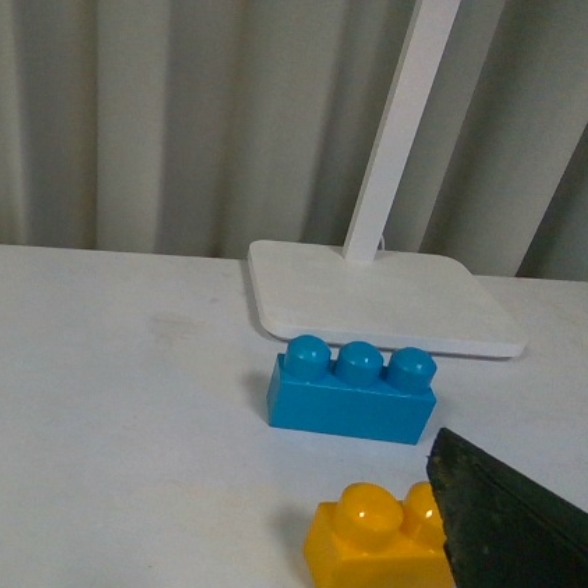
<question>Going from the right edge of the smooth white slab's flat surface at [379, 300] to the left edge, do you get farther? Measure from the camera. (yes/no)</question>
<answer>No</answer>
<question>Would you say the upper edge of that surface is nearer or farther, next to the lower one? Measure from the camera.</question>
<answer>Farther</answer>
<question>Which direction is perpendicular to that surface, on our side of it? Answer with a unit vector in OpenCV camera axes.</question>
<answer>[0.21, -0.87, -0.46]</answer>
